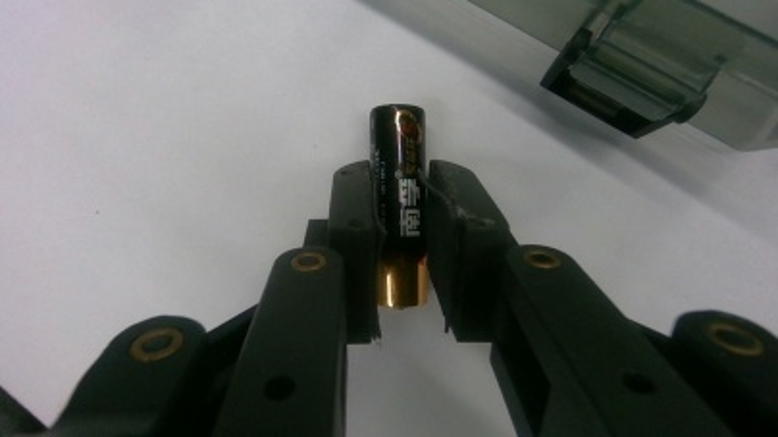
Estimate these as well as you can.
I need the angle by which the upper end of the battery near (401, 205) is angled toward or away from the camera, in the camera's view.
4° toward
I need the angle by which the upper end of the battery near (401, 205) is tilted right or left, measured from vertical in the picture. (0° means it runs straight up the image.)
2° left
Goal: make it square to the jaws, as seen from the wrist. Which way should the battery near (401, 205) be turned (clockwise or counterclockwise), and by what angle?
Turn it 3° clockwise
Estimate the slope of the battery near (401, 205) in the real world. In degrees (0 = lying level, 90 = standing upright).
3°
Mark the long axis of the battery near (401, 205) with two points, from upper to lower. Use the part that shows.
(397, 104) and (404, 307)
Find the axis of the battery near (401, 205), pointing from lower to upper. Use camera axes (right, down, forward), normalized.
x=-0.04, y=-1.00, z=-0.09
